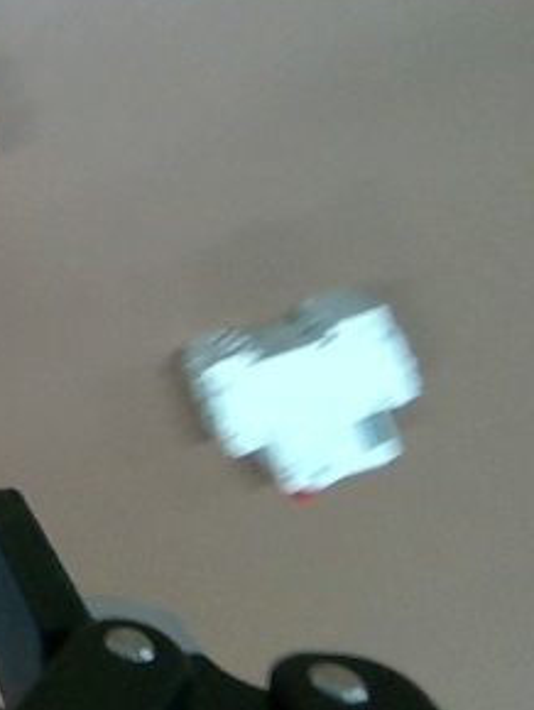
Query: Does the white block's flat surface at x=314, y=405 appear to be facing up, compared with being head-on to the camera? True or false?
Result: false
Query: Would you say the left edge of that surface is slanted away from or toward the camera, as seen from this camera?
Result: toward
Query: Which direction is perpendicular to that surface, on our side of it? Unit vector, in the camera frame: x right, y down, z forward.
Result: (0.33, 0.30, -0.90)
